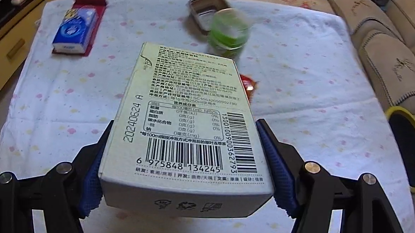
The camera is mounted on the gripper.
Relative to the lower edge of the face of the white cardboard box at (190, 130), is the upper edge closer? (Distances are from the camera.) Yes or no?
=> No
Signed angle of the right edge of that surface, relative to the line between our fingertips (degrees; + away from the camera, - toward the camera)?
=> 10
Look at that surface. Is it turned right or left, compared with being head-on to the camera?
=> Right
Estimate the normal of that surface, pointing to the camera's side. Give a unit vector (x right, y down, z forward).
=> (0.25, -0.64, -0.72)
